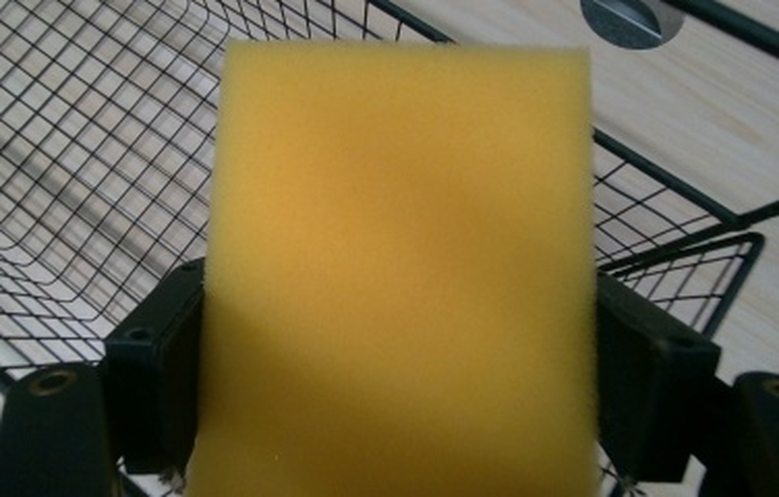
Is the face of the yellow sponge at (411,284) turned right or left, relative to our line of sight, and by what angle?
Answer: 7 deg right
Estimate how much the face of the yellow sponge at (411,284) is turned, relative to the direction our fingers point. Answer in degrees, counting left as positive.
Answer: 2
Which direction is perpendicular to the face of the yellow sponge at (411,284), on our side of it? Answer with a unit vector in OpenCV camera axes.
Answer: x=0.08, y=-0.03, z=-1.00
